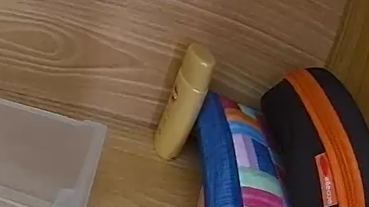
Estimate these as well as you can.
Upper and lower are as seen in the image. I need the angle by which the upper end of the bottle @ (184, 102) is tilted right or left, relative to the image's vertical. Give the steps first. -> Ends: upper (203, 46); lower (162, 157)
Result: Right by 21°
